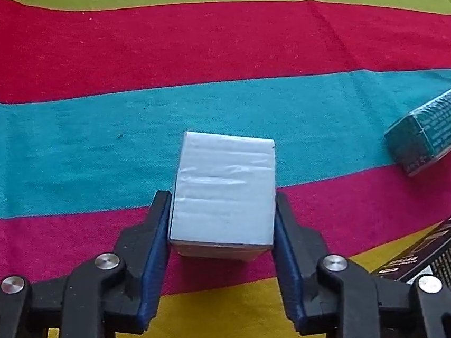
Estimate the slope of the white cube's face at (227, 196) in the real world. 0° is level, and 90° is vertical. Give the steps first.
Normal (right, down, forward): [0.12, -0.29, -0.95]
Up: [0.13, -0.33, -0.94]
Result: 2°.
